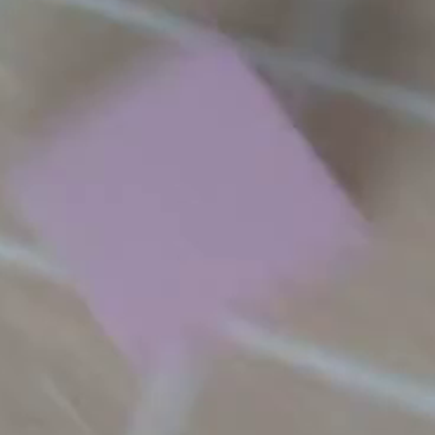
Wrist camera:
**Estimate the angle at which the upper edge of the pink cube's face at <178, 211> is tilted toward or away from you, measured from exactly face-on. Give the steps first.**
Normal (right, down, forward): x=-0.02, y=0.11, z=-0.99
Result: toward me by 6°

